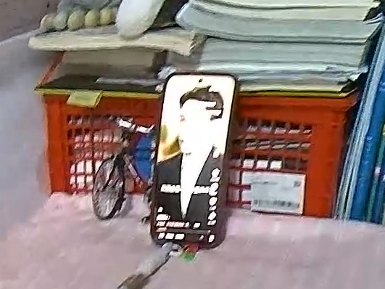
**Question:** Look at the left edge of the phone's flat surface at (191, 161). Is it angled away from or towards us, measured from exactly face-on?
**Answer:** away from us

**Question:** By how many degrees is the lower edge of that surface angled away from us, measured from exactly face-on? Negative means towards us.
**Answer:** 5

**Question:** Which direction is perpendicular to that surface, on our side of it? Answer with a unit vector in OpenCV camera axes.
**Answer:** [-0.34, 0.05, -0.94]

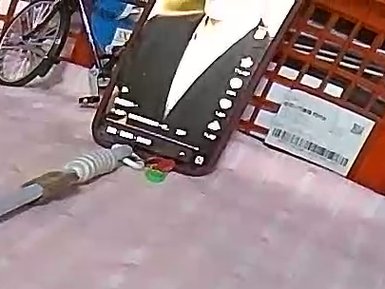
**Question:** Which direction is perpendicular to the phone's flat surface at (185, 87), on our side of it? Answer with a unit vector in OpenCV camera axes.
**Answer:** [-0.19, 0.06, -0.98]

